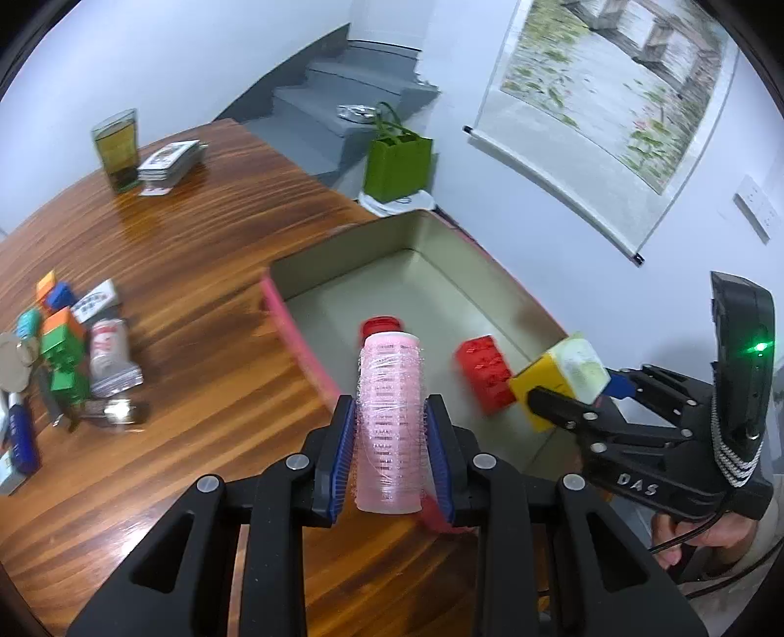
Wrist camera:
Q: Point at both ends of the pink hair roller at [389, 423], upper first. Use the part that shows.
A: [388, 332] and [390, 513]
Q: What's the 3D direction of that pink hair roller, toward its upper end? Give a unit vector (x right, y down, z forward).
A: [-0.02, -0.88, 0.47]
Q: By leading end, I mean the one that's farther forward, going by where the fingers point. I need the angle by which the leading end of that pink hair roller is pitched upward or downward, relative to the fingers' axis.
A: Upward by 49°
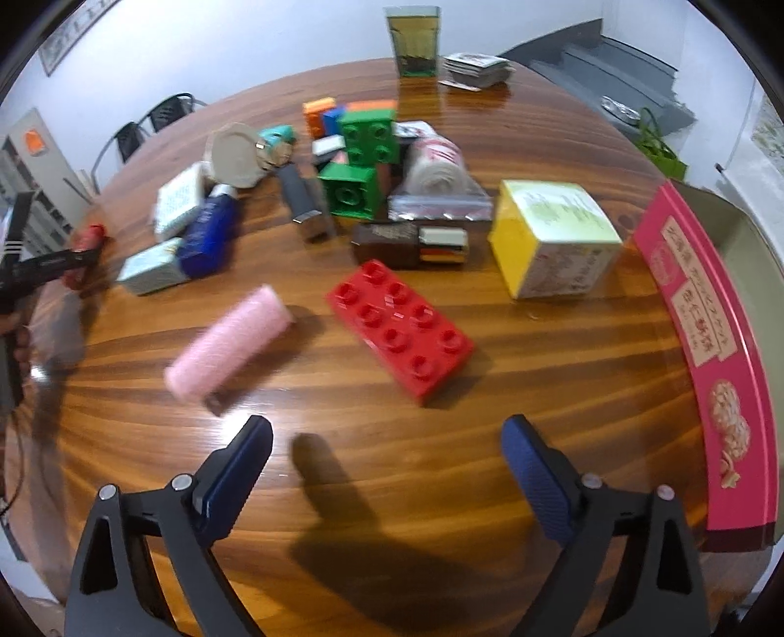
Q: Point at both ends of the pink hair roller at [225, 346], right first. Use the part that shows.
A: [280, 299] and [174, 396]
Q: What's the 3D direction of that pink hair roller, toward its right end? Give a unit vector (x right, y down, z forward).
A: [0.72, -0.62, 0.30]
